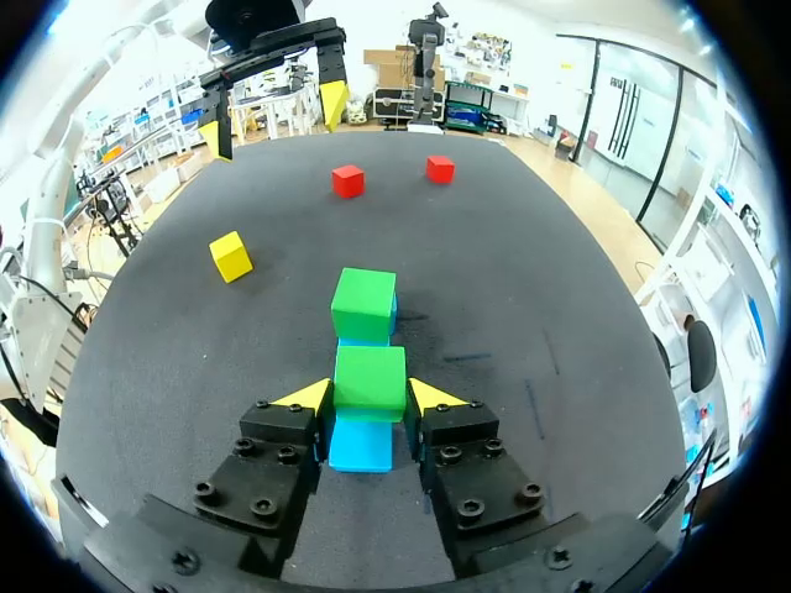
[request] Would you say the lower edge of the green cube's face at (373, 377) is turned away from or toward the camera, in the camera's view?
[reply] Toward.
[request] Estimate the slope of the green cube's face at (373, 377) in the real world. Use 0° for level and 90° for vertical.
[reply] 1°.
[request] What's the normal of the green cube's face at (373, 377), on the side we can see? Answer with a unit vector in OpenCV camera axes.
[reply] x=0.05, y=-0.63, z=-0.78
